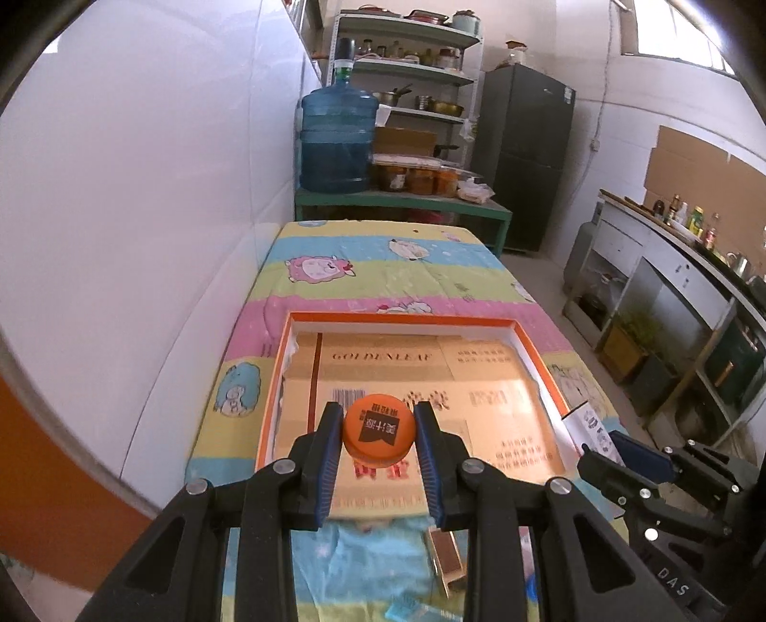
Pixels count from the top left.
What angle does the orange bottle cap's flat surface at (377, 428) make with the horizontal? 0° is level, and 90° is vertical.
16°
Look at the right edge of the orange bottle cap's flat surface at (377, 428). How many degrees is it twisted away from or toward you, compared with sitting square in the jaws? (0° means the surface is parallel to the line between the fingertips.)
Away by 1°
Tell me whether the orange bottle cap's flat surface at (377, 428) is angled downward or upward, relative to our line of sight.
Up
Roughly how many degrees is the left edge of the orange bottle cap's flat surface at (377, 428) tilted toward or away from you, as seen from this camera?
Toward by 1°
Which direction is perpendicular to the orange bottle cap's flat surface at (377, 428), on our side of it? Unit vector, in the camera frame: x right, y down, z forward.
x=0.04, y=-0.63, z=-0.78
